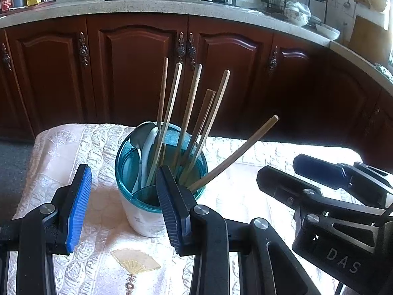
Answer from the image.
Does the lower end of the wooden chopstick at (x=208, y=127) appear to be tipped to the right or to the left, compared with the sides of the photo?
to the left
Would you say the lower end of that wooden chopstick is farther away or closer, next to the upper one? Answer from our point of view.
farther away
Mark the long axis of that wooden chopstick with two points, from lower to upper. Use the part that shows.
(x=183, y=182) and (x=228, y=70)
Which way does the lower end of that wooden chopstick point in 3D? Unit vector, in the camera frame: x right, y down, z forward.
(-0.36, 0.84, 0.41)
